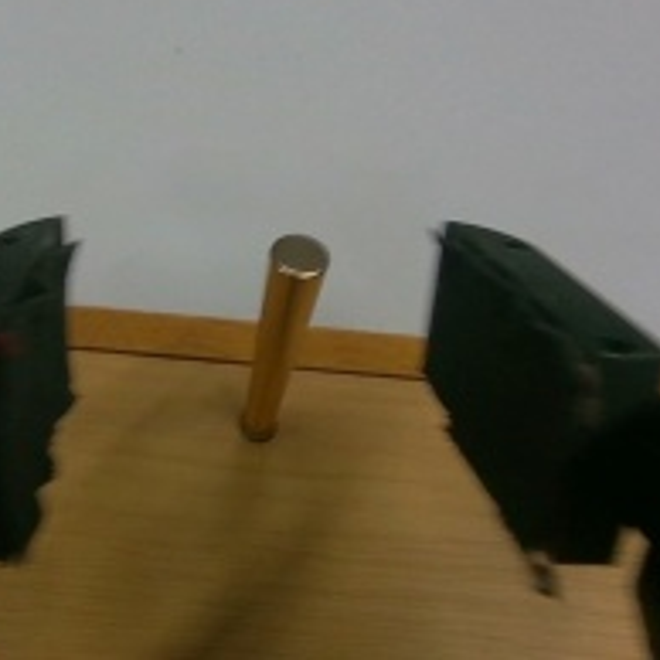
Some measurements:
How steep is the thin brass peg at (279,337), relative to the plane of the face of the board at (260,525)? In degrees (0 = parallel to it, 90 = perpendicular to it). 83°
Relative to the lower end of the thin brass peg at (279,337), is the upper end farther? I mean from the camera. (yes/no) No
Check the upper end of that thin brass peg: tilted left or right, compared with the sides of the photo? Right
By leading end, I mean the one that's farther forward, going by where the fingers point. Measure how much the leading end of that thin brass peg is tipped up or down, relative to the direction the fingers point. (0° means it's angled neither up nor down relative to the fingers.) 62° down
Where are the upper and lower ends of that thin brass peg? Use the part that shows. (306,235) and (252,440)
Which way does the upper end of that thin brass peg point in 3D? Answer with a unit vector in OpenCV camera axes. x=0.21, y=-0.62, z=-0.75
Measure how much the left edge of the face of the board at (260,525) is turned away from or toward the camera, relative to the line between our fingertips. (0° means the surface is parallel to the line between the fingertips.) 3° toward the camera
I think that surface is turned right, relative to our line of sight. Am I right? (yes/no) Yes
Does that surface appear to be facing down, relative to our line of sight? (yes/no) No
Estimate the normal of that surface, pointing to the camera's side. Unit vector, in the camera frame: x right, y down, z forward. x=0.20, y=-0.53, z=-0.82
